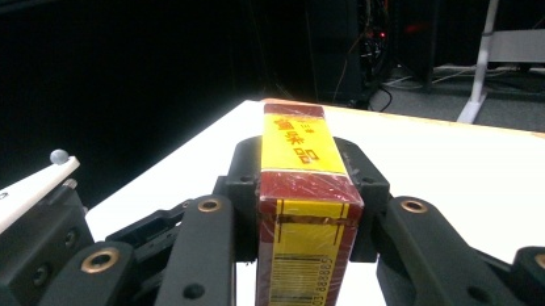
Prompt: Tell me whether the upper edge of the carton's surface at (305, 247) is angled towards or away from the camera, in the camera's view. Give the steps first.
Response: Normal (right, down, forward): (0.03, 0.47, -0.88)
Result: Towards.

